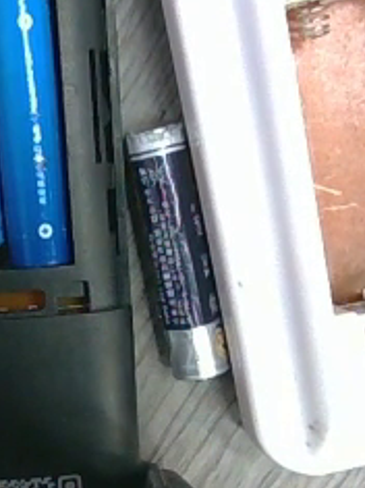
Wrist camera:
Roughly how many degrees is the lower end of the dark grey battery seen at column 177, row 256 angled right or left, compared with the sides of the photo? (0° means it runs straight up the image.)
Right by 11 degrees.

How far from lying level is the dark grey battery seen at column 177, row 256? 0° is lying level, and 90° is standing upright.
3 degrees.

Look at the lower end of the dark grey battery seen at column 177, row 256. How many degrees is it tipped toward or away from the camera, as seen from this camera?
Away by 5 degrees.

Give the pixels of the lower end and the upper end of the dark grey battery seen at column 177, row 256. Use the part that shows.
column 202, row 380 and column 152, row 129

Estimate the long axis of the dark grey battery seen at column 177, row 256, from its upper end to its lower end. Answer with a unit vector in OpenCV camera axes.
x=0.21, y=0.98, z=0.07

